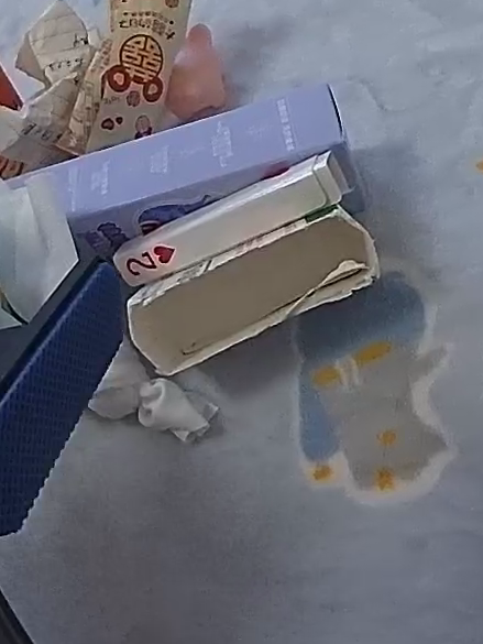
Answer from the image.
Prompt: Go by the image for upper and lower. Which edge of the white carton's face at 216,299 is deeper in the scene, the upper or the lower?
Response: the lower edge

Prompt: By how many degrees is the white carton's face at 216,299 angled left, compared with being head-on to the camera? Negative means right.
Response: -4

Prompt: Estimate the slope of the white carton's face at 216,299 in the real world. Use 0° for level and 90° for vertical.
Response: 55 degrees

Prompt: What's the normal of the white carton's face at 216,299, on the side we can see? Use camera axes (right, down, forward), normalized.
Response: [0.11, 0.39, -0.91]

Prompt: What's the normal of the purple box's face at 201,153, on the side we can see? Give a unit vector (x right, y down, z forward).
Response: [-0.34, -0.38, -0.86]

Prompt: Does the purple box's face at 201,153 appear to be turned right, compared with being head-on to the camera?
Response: no

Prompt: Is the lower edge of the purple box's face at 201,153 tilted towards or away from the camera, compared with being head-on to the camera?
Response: towards the camera

